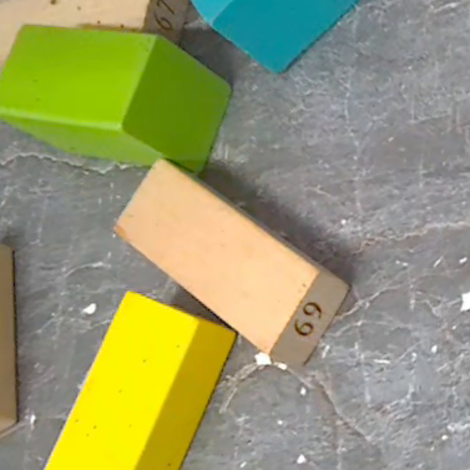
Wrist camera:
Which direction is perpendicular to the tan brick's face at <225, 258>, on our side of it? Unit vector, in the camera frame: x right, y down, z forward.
[-0.67, -0.33, -0.66]
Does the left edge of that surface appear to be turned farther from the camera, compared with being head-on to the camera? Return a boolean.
True
